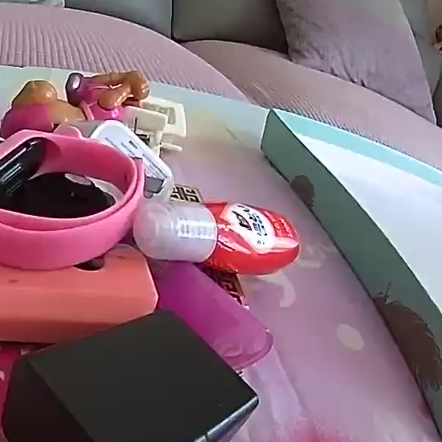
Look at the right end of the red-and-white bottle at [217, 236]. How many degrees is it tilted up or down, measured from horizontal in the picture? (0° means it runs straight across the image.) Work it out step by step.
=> Ends: right [299, 251]; left [134, 225]
Result: down by 9 deg
